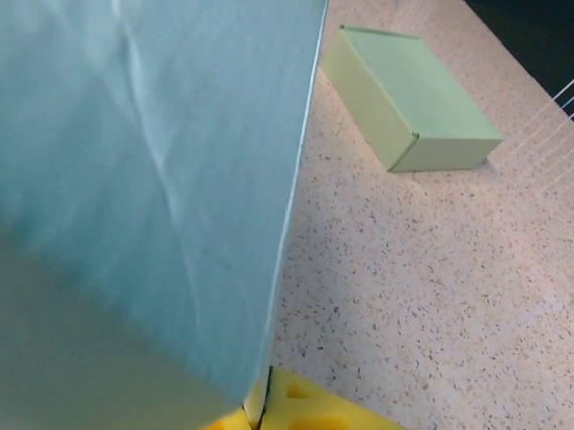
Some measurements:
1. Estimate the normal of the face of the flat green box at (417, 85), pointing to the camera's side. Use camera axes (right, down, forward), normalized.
(0.34, -0.59, -0.73)
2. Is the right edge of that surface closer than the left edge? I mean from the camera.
No
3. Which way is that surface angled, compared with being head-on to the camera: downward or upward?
Upward
